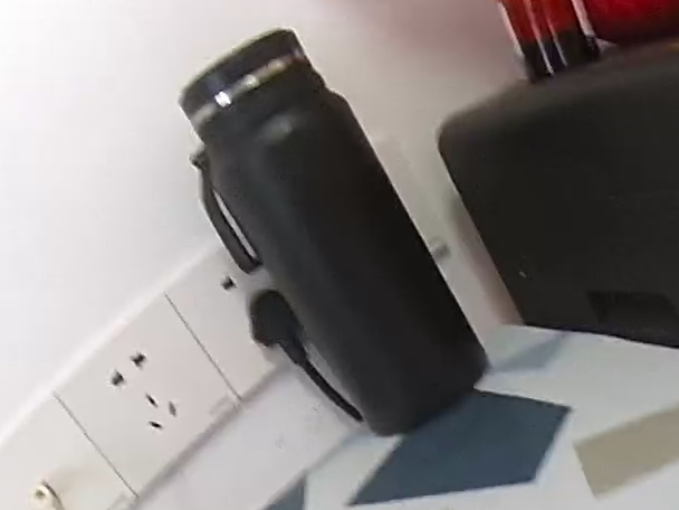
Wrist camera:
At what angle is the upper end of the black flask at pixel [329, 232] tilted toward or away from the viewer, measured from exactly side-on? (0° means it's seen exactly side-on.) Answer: toward the viewer by 6°
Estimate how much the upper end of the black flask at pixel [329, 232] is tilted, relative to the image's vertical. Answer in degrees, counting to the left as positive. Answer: 30
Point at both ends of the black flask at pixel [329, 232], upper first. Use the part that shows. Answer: [229, 54] and [437, 415]
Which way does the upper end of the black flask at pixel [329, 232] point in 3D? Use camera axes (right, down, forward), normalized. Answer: x=-0.52, y=-0.85, z=-0.12
